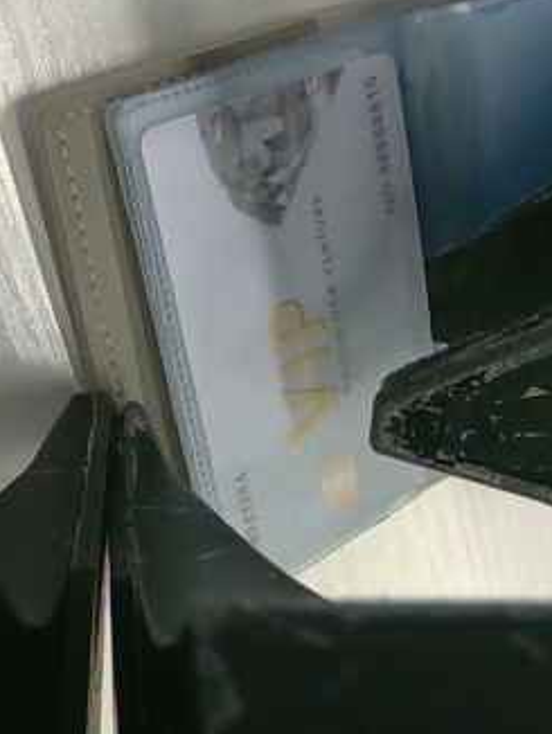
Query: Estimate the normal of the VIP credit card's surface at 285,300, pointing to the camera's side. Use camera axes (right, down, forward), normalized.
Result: (0.59, 0.24, -0.77)
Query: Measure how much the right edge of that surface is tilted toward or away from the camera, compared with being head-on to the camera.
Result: away by 37°
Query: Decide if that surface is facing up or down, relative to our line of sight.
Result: down
